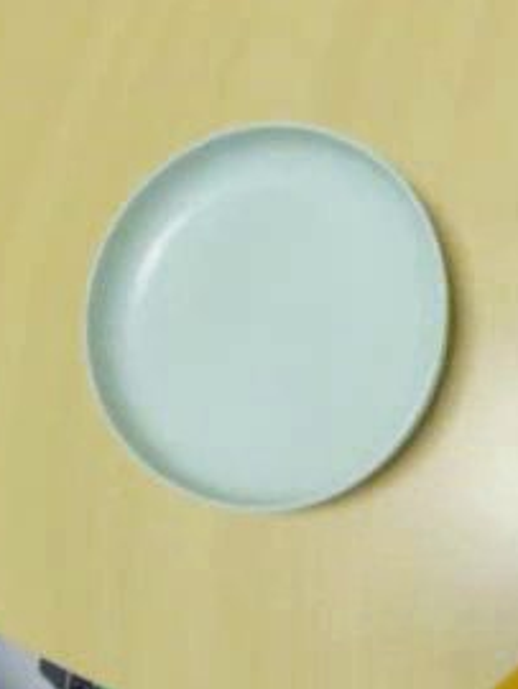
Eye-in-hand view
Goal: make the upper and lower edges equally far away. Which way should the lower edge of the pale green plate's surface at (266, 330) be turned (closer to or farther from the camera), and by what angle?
turn it 12° farther from the camera
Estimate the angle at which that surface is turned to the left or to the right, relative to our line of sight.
26° left
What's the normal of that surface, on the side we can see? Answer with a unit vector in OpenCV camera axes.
(-0.45, -0.17, -0.88)
